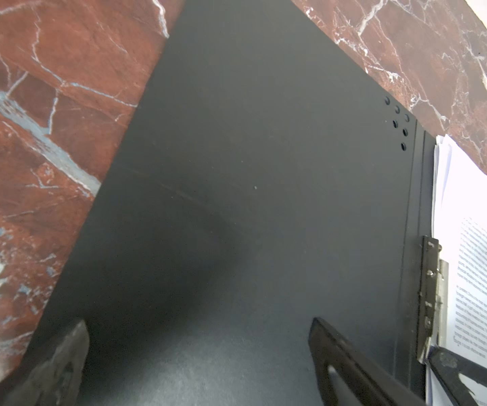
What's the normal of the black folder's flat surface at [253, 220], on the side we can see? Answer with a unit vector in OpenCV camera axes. (0.55, -0.13, -0.82)
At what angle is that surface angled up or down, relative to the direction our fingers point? Up by 35°.
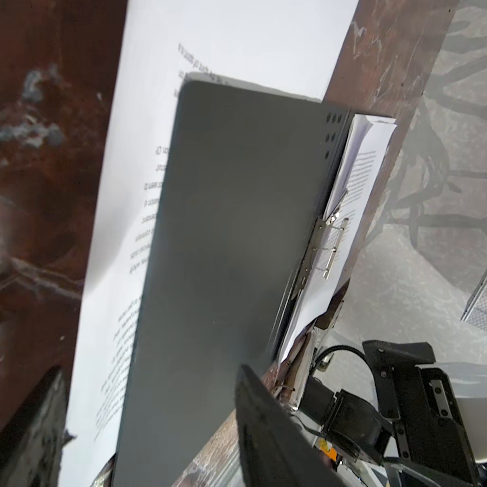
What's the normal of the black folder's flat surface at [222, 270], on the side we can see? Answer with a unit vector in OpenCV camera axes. (0.84, 0.41, -0.36)
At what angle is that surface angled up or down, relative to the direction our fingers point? Down by 3°.
